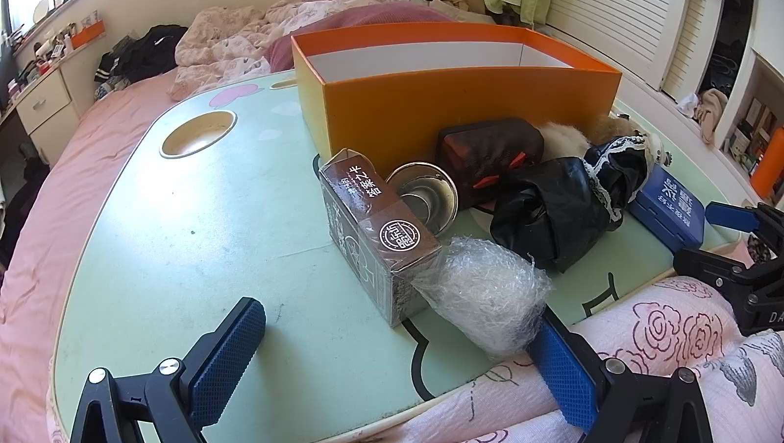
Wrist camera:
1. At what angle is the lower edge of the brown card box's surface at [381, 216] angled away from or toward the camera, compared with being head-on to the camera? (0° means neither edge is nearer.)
toward by 39°
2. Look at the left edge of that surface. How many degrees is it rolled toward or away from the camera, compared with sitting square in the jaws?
away by 5°
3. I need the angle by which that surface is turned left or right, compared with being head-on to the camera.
left by 6°
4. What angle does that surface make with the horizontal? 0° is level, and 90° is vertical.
6°
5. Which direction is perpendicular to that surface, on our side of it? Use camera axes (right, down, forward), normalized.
[-0.06, -0.61, -0.79]
